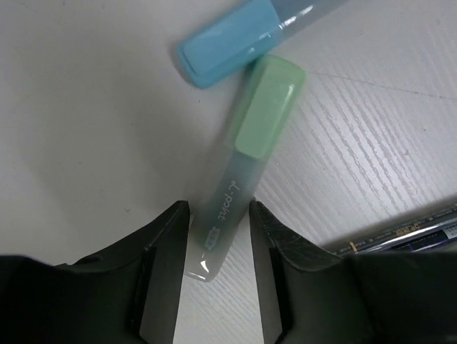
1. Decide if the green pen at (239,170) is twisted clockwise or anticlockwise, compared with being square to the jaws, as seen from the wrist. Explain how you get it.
Ends: upper (286,60); lower (193,277)
Axis, lower to upper (right, down, forward): x=0.38, y=-0.89, z=-0.25
Fingers: x=0.00, y=-0.77, z=0.64
Result: clockwise
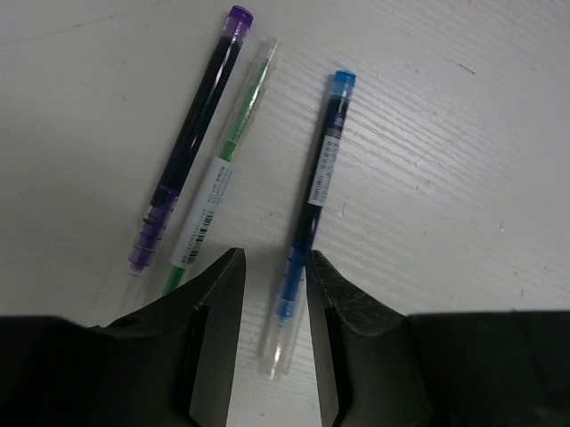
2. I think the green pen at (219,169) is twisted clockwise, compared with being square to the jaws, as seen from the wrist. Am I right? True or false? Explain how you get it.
Ends: upper (274,39); lower (168,295)
Axis, lower to upper (right, down, forward): x=0.39, y=-0.92, z=-0.03
Fingers: x=0.00, y=-0.77, z=0.64
Result: true
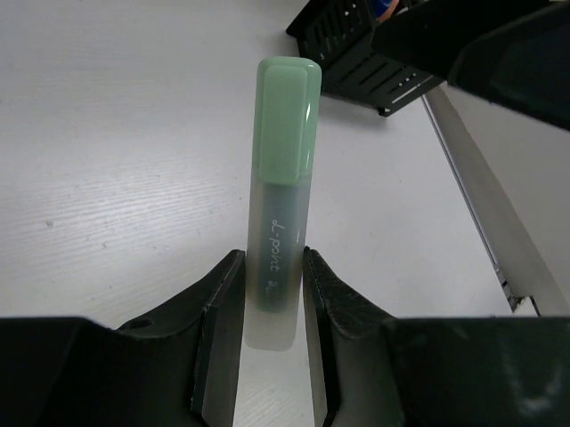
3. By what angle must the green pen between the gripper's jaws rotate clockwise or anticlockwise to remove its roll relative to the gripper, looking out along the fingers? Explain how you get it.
Ends: upper (289,57); lower (268,336)
Axis, lower to upper (right, down, forward): x=0.08, y=-0.97, z=-0.24
Fingers: x=0.00, y=-0.77, z=0.64
Result: turn it anticlockwise by 6 degrees
